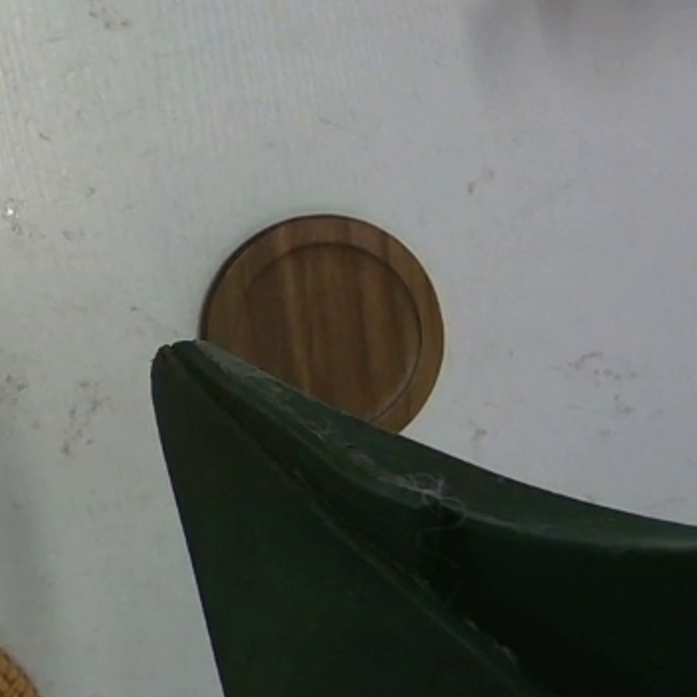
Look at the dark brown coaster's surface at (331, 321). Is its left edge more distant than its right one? No
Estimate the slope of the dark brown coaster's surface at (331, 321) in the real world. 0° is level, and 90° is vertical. 1 deg
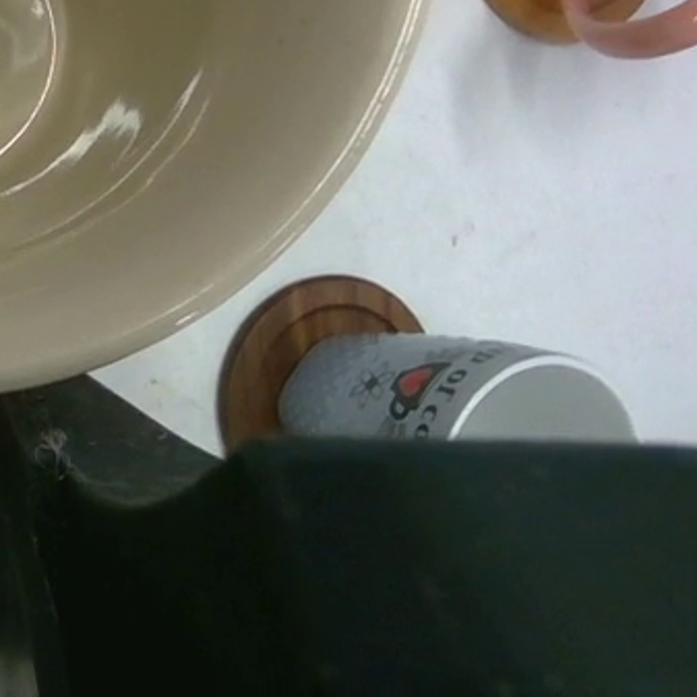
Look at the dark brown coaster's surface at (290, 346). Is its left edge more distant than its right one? No
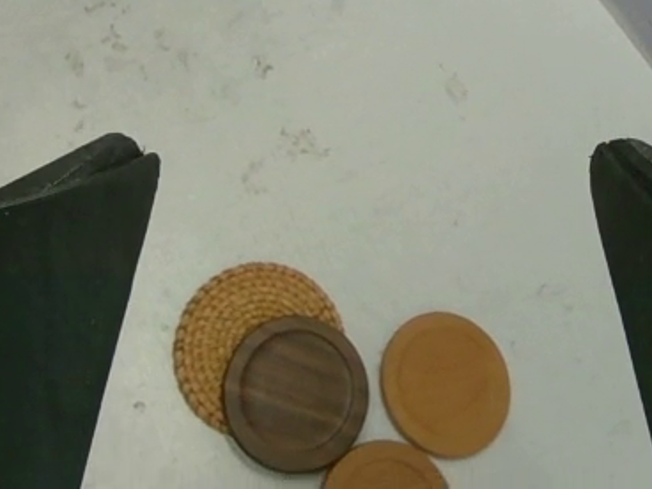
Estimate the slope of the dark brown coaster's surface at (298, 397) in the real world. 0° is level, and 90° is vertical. 1 deg
